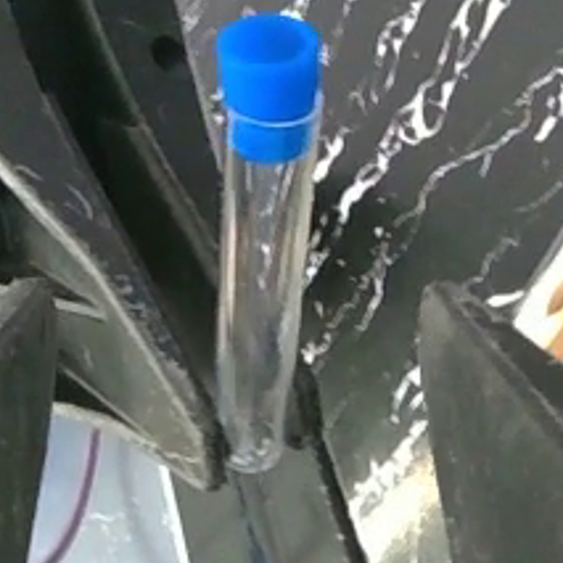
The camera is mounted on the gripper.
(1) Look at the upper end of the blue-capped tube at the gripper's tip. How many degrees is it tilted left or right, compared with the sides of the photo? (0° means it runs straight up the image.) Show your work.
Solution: Ends: upper (275, 16); lower (252, 472)
Result: 3° right
